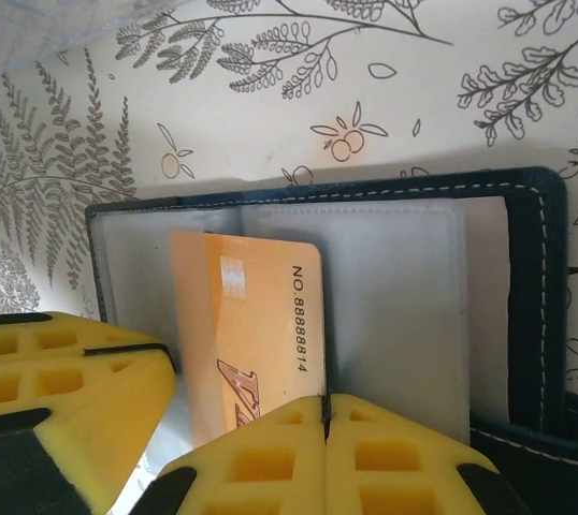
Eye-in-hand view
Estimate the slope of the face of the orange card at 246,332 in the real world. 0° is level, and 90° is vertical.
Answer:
3 deg.
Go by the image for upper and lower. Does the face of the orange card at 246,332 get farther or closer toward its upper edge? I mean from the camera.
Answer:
Closer.
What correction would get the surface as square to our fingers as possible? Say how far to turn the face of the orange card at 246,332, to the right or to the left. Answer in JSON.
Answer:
{"turn": "right", "degrees": 38}
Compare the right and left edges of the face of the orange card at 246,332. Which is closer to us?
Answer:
Right.
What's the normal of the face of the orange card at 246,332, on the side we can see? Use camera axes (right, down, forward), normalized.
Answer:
x=-0.66, y=0.20, z=-0.72
